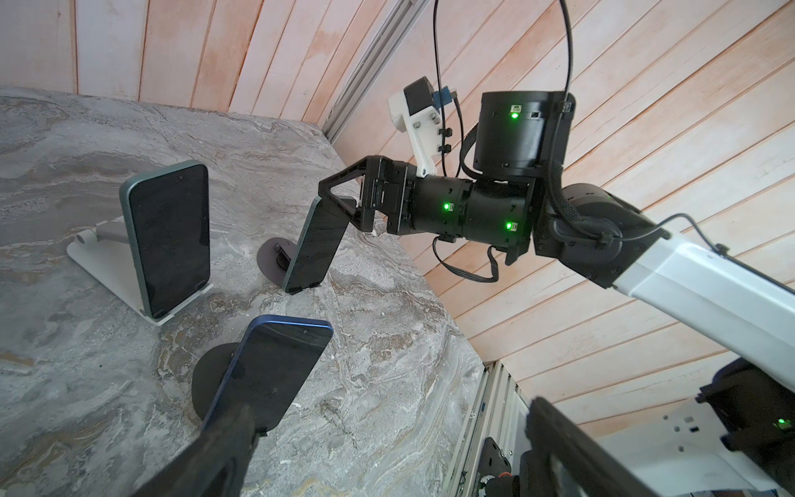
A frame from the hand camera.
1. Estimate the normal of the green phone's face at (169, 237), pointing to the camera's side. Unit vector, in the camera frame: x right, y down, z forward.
x=0.88, y=0.46, z=-0.04
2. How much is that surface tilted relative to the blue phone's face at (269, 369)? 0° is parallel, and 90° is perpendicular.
47°
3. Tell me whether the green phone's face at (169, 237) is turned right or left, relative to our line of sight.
right
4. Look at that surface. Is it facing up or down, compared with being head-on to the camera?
down
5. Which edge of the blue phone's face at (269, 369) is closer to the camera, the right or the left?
left
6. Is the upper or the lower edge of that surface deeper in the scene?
lower
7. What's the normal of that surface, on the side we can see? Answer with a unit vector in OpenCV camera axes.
x=0.44, y=0.56, z=-0.70
